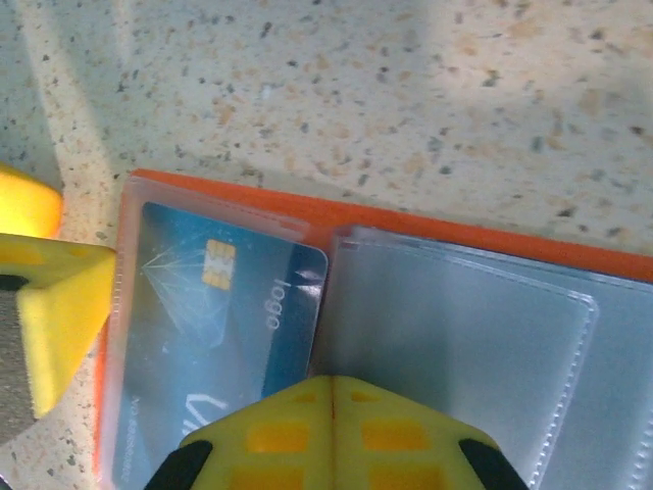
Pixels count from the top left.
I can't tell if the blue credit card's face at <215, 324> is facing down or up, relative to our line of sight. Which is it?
Down
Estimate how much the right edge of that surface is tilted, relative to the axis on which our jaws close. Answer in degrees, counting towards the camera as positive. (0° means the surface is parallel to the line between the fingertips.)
22
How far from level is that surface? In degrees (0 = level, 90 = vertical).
3°
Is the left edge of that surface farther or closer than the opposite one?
Farther
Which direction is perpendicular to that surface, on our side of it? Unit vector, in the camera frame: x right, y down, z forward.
x=-0.38, y=0.07, z=-0.92
